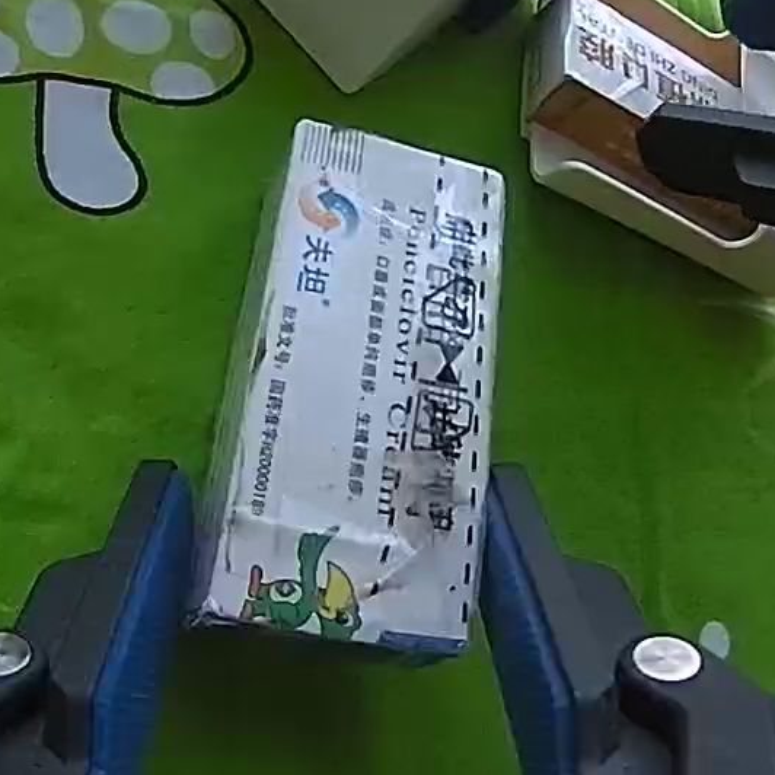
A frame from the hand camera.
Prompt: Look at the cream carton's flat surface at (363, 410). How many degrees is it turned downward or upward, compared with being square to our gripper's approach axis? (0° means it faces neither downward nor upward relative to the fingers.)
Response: up by 42°

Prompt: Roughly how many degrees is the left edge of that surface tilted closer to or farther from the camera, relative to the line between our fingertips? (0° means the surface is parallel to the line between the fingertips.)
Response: closer by 15°

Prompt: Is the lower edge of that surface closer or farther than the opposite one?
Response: closer

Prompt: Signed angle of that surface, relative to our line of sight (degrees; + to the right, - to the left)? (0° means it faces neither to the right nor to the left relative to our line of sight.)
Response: 18

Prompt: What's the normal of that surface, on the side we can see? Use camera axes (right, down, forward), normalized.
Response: [0.33, -0.30, -0.90]

